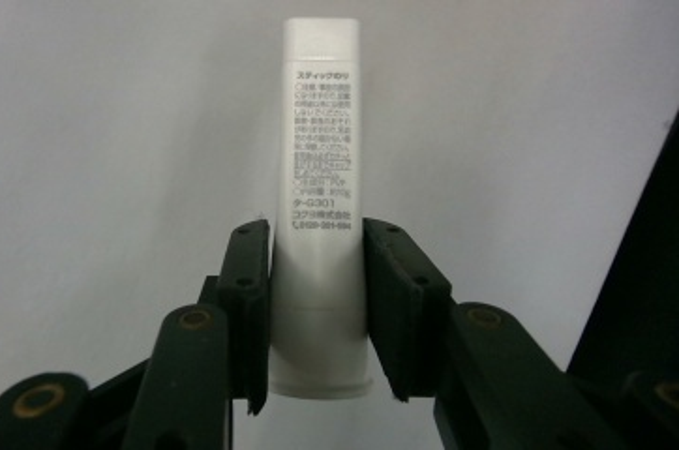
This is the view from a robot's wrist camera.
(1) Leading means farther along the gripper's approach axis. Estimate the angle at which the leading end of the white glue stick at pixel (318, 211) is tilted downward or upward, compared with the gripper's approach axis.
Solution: Up by 66°
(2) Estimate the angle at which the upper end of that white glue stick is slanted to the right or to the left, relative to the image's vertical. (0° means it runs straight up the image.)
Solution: Right by 1°
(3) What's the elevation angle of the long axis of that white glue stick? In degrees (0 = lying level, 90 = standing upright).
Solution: 4°
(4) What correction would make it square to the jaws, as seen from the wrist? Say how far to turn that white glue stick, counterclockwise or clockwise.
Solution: Turn it CCW by 2°
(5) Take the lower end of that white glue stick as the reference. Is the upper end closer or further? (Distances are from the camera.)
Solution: Further
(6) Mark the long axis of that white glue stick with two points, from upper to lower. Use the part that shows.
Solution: (323, 18) and (314, 398)
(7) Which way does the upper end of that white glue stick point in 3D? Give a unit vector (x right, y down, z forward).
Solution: [0.02, -0.99, 0.11]
